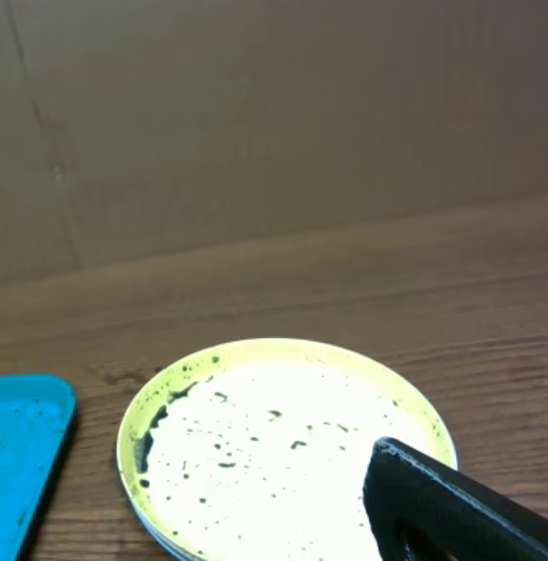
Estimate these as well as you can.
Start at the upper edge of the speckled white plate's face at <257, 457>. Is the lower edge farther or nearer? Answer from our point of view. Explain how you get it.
Normal (right, down, forward): (-0.06, -0.87, -0.49)
Result: Nearer

